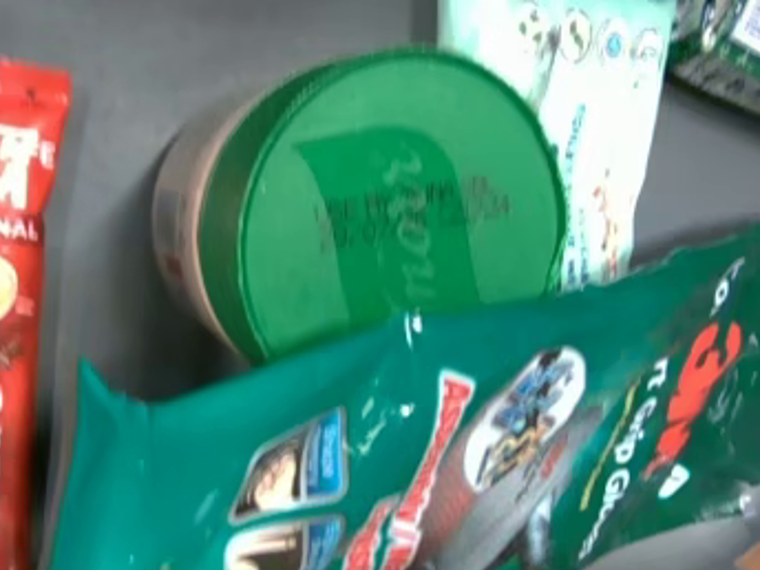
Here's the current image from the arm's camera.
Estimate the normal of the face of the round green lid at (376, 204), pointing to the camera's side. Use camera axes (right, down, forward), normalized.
[0.40, 0.12, -0.91]
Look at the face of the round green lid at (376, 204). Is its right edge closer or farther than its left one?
farther
